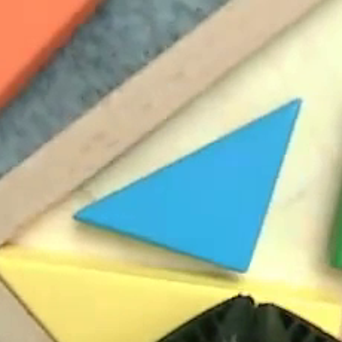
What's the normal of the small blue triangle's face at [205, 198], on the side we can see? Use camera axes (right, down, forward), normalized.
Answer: [-0.12, 0.11, -0.99]
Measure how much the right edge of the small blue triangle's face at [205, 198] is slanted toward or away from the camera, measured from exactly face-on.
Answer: toward by 4 degrees
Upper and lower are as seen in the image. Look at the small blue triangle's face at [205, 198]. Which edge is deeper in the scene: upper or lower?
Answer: lower
